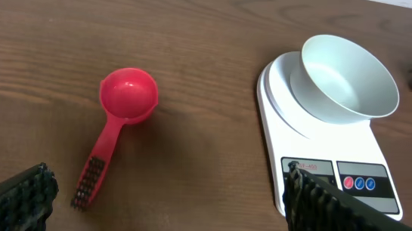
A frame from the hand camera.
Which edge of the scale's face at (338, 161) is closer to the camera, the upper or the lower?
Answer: The lower edge.
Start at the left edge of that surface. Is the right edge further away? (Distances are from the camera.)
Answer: Yes.
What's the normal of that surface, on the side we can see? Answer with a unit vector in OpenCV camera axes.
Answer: [0.30, -0.36, -0.88]
